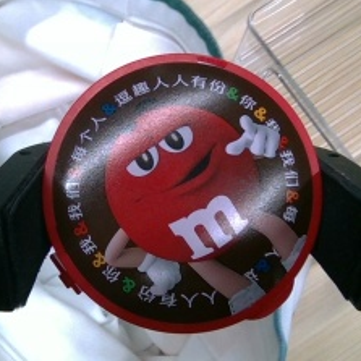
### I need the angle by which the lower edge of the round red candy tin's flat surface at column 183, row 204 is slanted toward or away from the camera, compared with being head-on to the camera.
5° away

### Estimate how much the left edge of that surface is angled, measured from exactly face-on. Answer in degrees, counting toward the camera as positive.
5

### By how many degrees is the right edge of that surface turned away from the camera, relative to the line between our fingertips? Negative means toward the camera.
0

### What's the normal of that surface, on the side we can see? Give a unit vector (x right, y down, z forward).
(0.08, 0.02, -1.00)

